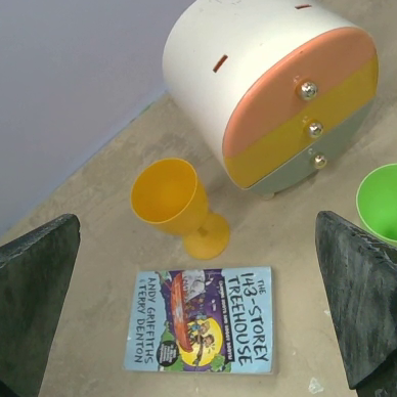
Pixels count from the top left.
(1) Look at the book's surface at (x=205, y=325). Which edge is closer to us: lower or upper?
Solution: lower
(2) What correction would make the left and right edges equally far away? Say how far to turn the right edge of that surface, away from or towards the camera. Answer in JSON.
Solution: {"turn": "away", "degrees": 18}
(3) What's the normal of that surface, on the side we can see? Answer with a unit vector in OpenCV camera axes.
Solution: x=-0.32, y=-0.45, z=-0.83
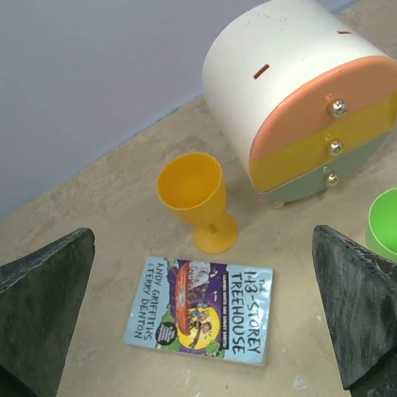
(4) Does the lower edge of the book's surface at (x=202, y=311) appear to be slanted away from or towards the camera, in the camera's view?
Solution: towards
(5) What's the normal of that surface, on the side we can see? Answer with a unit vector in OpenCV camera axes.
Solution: x=-0.23, y=-0.53, z=-0.82
